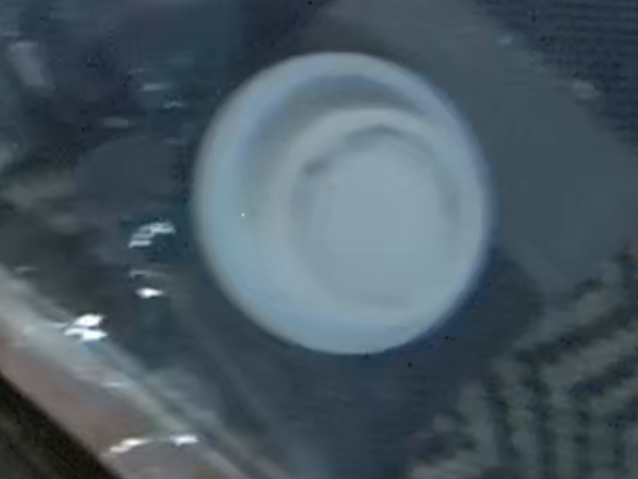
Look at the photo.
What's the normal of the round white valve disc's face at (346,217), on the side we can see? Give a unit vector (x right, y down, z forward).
(0.53, 0.08, -0.84)
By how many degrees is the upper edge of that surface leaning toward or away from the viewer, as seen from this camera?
4° toward
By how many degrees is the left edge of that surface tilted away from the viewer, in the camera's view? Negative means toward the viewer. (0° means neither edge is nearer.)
-33
